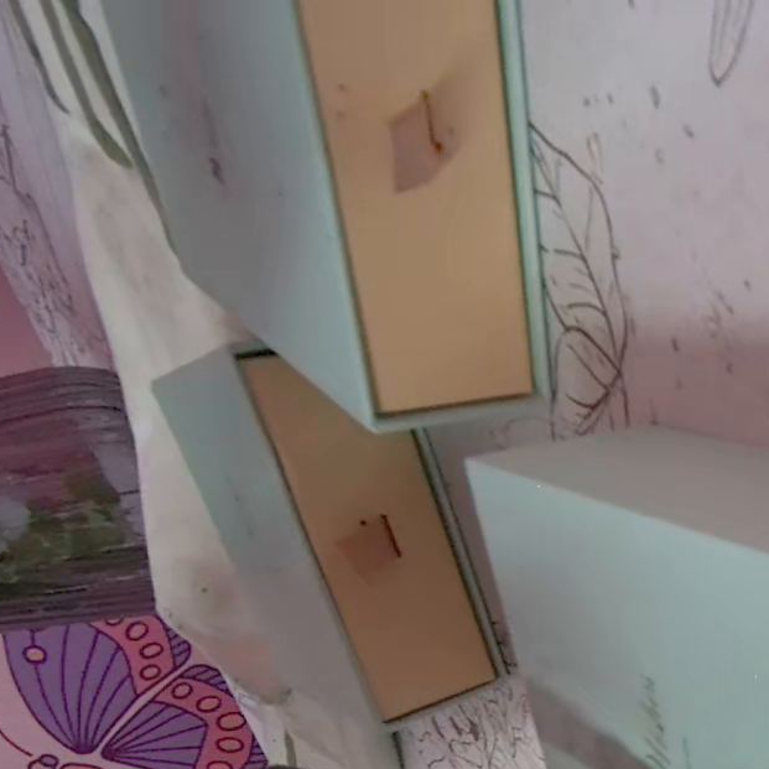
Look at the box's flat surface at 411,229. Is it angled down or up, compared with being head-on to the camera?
Down.
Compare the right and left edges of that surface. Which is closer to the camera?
Left.
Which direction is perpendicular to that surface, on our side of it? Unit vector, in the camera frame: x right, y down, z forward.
(0.46, 0.29, -0.84)
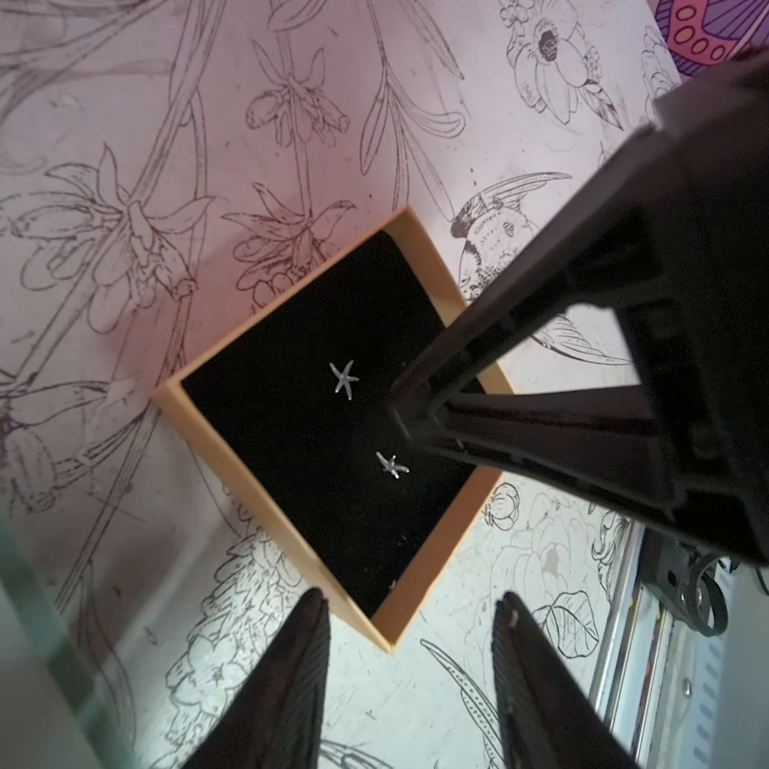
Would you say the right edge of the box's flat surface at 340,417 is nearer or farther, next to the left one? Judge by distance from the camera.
Farther.
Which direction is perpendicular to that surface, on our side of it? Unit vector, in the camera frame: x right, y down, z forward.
(0.53, -0.04, -0.85)
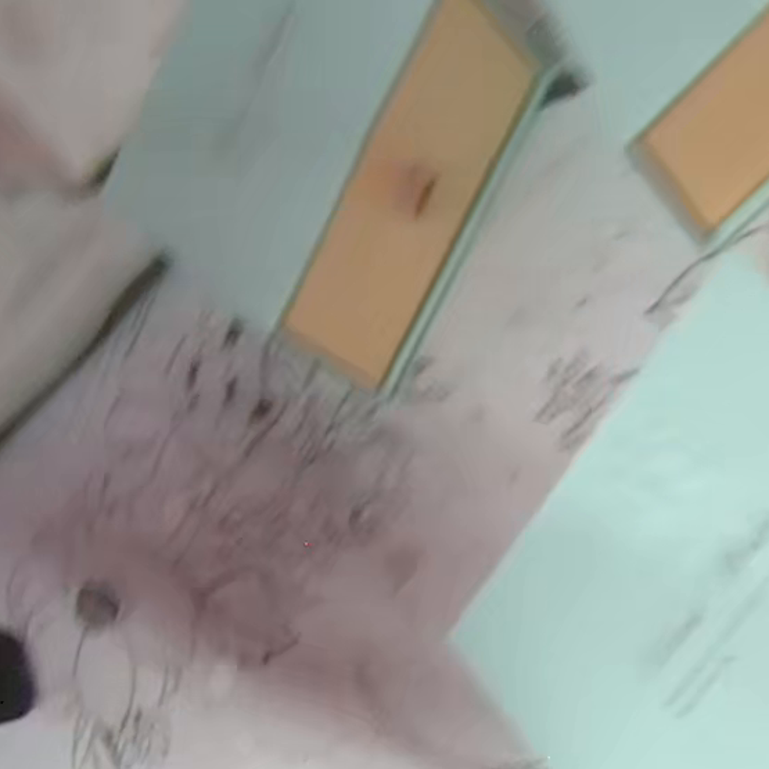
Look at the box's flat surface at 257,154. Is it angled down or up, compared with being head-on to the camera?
Up.
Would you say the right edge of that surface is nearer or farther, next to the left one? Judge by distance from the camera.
Nearer.
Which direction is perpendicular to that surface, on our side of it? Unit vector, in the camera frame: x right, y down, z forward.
(-0.70, -0.39, -0.61)
